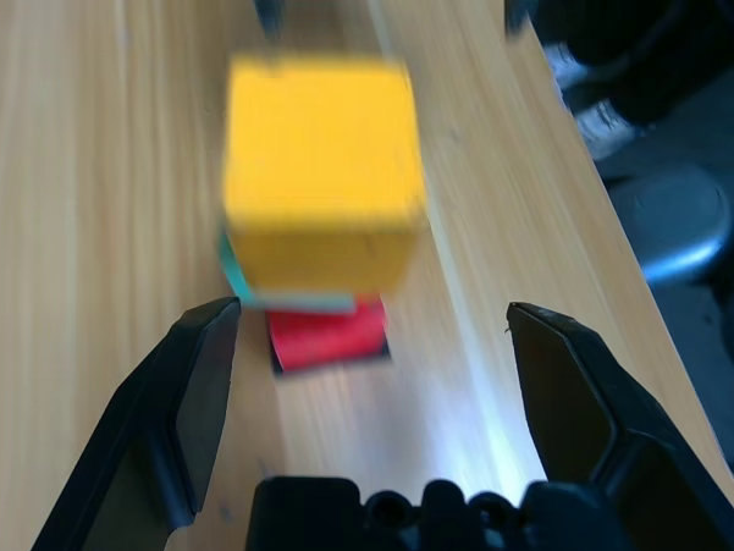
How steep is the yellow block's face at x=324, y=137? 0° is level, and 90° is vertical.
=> 3°
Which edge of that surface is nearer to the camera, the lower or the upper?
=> Lower
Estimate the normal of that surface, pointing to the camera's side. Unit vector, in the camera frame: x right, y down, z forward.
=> x=0.05, y=-0.39, z=-0.92
